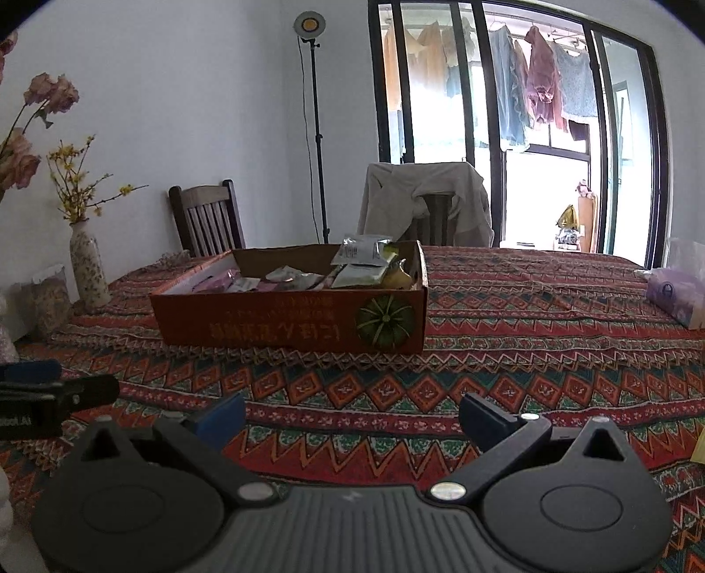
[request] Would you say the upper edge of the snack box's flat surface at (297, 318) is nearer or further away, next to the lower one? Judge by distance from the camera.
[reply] Nearer
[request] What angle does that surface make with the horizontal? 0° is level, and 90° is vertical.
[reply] 88 degrees
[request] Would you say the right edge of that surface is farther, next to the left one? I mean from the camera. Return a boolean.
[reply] False
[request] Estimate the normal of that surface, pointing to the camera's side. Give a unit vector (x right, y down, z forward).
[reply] x=-0.15, y=0.38, z=-0.91
